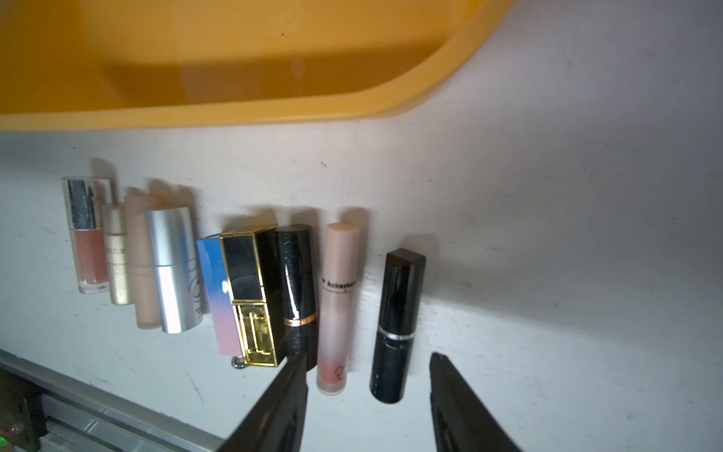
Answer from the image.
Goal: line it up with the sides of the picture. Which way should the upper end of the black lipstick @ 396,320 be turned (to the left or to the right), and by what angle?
Turn it 8° to the left.
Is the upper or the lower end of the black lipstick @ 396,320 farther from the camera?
The lower end.
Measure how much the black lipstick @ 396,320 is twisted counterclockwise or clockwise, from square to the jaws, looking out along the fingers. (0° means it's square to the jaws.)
5° clockwise.
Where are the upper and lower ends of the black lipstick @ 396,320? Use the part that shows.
406,249 and 385,403
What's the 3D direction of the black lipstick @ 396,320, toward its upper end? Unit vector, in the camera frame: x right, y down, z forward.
(0.09, -0.96, -0.25)
